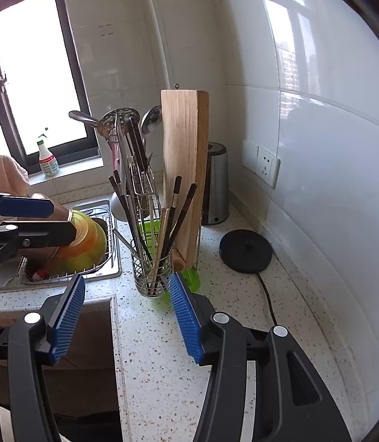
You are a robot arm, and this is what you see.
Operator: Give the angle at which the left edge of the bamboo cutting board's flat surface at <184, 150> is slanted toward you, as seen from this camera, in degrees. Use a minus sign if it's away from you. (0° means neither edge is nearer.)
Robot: -73
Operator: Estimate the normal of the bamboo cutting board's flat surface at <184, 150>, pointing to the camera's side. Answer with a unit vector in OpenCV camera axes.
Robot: [-0.95, 0.10, -0.29]
